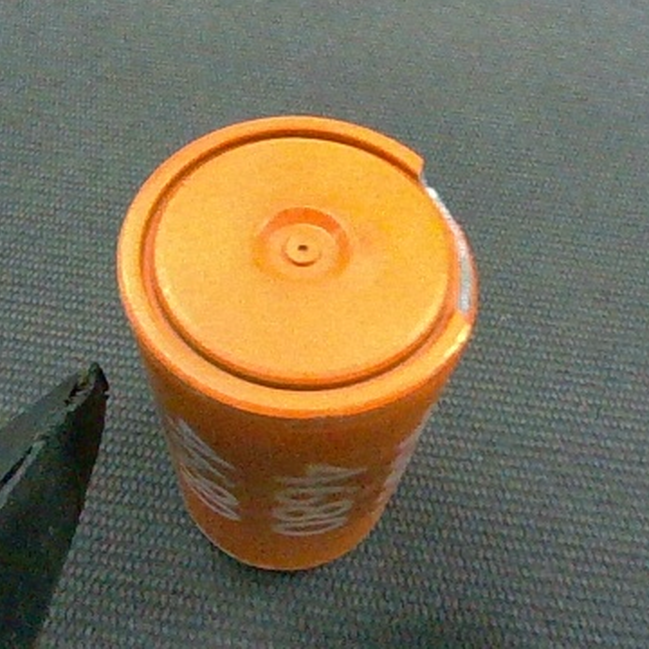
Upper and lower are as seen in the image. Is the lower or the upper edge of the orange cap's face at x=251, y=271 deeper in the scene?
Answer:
upper
